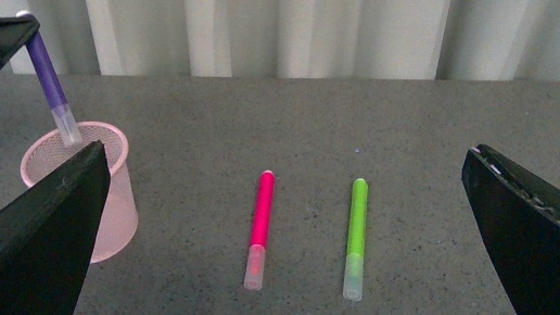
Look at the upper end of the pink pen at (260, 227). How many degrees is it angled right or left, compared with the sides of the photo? 8° right
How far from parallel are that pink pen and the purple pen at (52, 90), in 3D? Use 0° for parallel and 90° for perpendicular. 77°
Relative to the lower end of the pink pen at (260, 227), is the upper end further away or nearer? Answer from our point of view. further away
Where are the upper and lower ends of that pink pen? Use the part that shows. (268, 170) and (252, 290)
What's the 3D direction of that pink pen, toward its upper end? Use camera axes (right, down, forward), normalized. [0.09, -0.73, 0.68]
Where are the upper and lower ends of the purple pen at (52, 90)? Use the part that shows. (31, 34) and (74, 145)
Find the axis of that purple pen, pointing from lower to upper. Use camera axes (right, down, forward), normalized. [-0.17, -0.83, -0.53]
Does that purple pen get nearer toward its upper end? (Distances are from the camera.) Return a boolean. true
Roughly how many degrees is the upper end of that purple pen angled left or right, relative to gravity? 5° left
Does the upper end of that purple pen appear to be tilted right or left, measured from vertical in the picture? left
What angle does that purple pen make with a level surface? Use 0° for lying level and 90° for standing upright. 75°
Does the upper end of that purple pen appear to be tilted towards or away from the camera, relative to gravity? away from the camera
